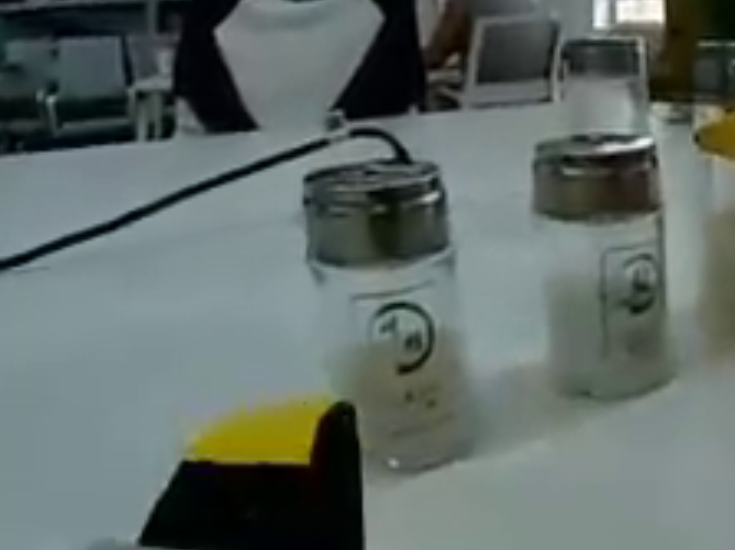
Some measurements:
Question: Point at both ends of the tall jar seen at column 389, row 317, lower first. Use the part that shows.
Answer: column 423, row 469 and column 368, row 162

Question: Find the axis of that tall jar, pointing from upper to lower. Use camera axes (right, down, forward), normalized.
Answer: x=0.13, y=0.96, z=0.23

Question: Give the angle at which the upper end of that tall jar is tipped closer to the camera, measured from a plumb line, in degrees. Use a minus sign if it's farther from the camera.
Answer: -5

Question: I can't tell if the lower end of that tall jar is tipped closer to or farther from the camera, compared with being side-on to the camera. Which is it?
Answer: Farther

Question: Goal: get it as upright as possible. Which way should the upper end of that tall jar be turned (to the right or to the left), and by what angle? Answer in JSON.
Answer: {"turn": "right", "degrees": 1}

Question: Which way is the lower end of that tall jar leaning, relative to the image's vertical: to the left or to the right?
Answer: Right

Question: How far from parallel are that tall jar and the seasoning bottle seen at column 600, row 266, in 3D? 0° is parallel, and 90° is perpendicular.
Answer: 2 deg

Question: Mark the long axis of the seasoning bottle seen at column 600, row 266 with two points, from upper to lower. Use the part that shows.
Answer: column 591, row 134 and column 612, row 398

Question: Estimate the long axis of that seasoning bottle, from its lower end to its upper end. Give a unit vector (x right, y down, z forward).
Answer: x=-0.12, y=-0.96, z=-0.26

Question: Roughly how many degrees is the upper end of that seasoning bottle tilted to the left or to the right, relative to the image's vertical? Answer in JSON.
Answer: {"direction": "left", "degrees": 5}

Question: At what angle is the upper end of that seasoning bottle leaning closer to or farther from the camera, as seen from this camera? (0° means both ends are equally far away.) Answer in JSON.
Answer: {"direction": "closer", "degrees": 17}

